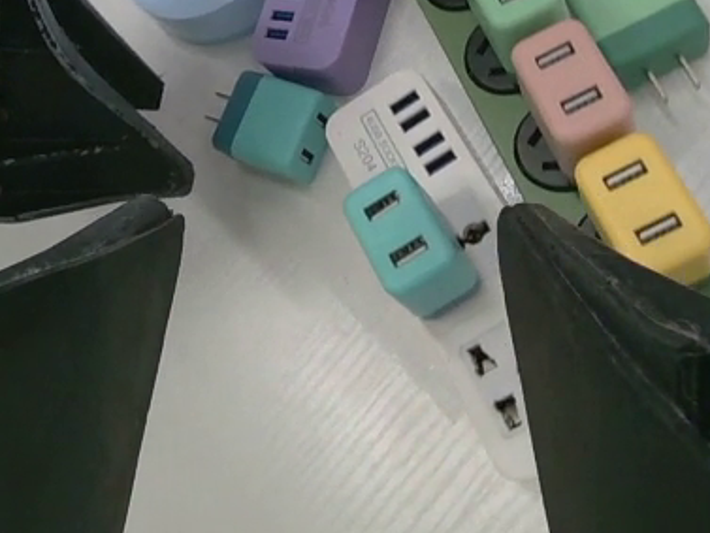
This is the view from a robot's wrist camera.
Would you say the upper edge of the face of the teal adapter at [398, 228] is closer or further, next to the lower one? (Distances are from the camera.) further
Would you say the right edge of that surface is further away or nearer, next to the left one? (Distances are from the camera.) nearer
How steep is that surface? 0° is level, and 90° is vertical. 6°
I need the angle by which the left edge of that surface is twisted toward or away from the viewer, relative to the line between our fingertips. away from the viewer by 18°
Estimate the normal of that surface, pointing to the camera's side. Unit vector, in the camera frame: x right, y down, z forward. [-0.30, -0.22, -0.93]
